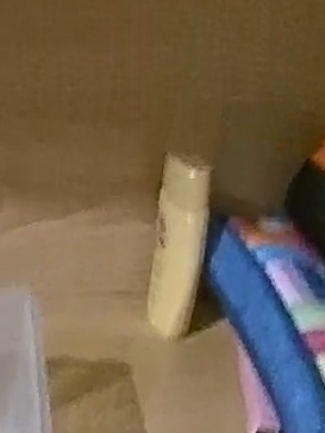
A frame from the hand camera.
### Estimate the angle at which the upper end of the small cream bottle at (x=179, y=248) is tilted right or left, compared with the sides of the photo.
Right by 7°.

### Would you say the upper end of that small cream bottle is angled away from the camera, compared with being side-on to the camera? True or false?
False.

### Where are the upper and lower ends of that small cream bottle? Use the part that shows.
(x=187, y=155) and (x=165, y=340)

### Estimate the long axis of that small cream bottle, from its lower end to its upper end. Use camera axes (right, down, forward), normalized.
(0.12, -0.91, -0.40)

